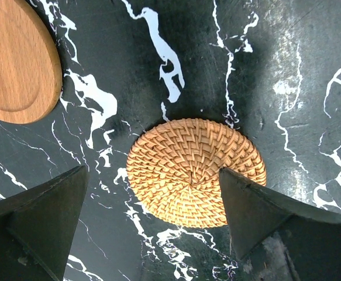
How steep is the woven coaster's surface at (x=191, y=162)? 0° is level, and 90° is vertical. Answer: 1 deg
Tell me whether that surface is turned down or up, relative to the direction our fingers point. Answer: Up
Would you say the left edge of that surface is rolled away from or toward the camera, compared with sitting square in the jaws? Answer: Away from the camera
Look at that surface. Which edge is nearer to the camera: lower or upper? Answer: The upper edge
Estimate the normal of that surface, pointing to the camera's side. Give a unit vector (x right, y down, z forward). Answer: (-0.16, 0.51, -0.85)
